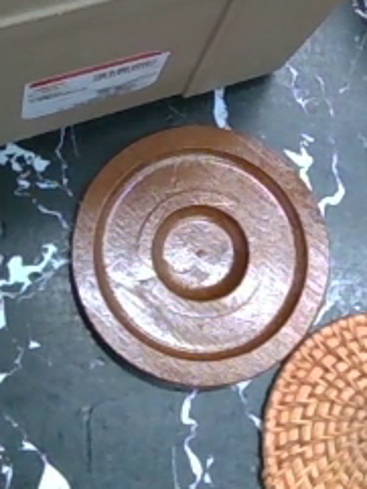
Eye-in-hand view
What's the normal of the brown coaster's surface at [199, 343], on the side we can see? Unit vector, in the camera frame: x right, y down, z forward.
[0.17, -0.17, -0.97]
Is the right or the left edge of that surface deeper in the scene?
right
